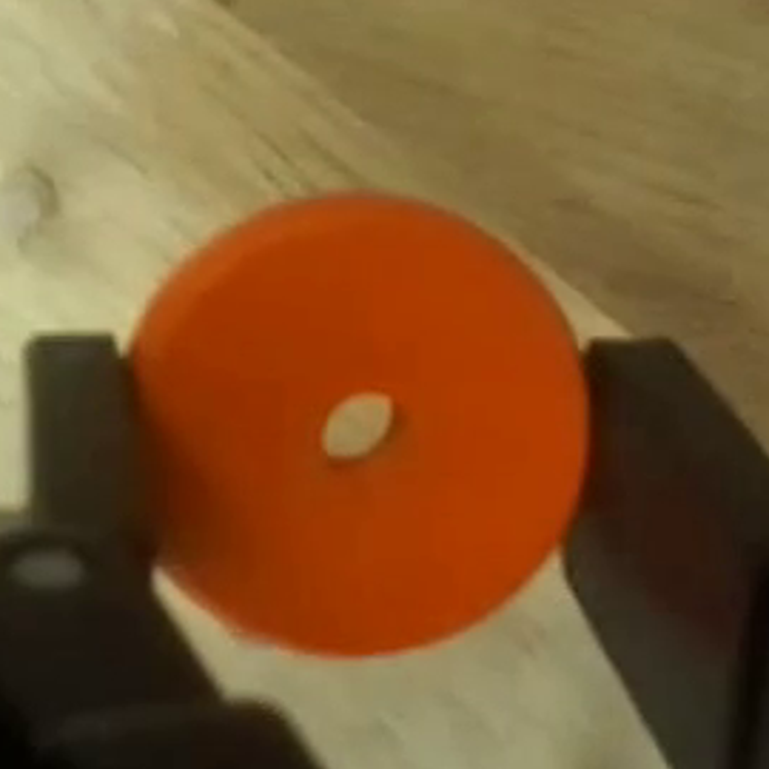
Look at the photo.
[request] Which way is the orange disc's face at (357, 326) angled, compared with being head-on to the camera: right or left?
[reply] Right.
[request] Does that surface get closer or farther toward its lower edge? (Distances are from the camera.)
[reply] Farther.
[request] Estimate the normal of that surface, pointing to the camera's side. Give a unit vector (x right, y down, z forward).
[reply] x=0.16, y=0.25, z=-0.95
